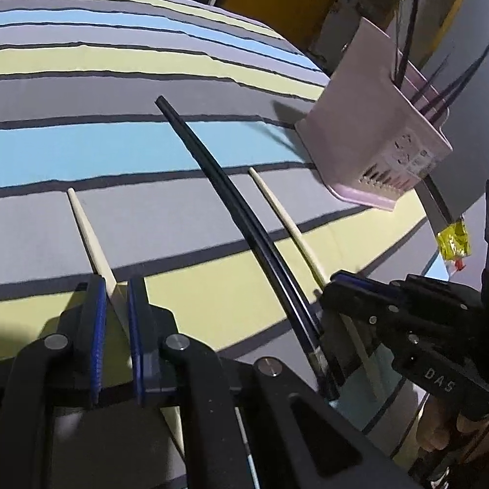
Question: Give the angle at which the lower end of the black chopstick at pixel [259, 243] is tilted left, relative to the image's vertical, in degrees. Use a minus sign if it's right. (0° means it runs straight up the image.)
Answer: -31

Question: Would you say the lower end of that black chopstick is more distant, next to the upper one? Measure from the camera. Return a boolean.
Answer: False

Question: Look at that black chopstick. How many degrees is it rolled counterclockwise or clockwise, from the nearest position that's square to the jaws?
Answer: 31 degrees counterclockwise

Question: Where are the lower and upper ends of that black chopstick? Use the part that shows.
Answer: [337, 398] and [158, 97]

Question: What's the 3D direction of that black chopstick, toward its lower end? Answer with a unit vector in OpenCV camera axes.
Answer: (0.52, 0.84, -0.13)

